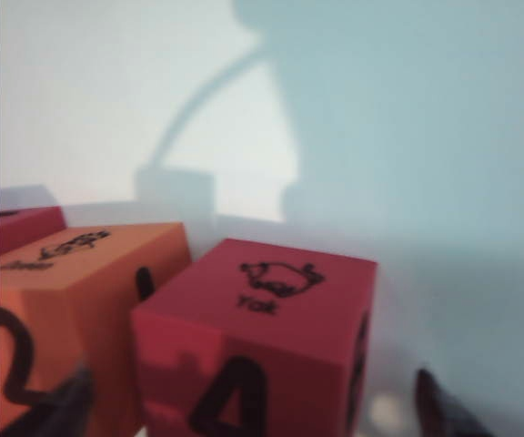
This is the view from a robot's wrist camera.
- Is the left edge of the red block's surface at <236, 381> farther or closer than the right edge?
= Farther.
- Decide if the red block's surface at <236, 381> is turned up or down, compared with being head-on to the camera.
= Down.
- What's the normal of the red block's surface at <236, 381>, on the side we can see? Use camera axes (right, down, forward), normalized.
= [-0.39, 0.30, -0.87]
